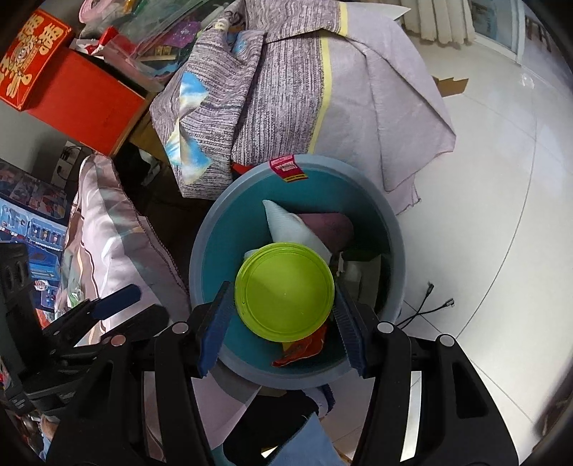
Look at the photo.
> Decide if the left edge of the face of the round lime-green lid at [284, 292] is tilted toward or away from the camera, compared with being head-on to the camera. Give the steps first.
Normal (right, down, forward): (-0.20, -0.23, -0.95)
Result: away
